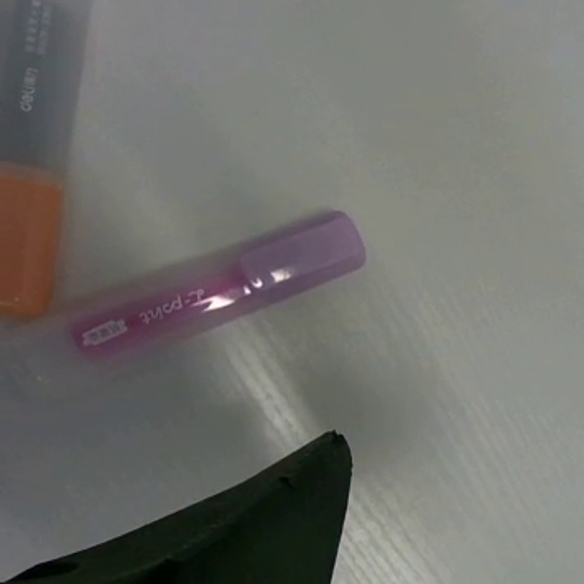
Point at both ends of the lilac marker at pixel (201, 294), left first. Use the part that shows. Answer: (10, 371) and (357, 231)
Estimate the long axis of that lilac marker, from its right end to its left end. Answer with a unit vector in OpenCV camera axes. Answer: [-0.90, 0.42, -0.12]
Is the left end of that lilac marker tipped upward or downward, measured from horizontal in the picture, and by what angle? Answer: 22 degrees down
